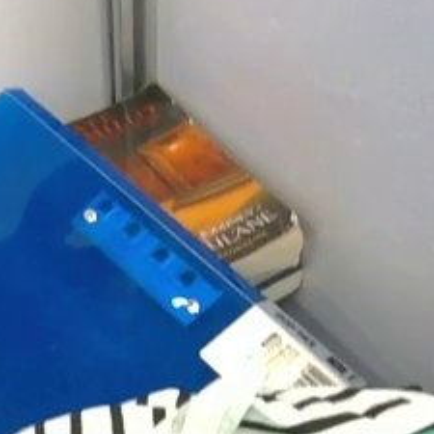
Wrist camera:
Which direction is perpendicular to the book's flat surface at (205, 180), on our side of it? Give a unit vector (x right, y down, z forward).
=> [0.00, -0.76, -0.65]
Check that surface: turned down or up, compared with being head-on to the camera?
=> Up
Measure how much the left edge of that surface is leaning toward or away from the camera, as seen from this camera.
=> 2° away
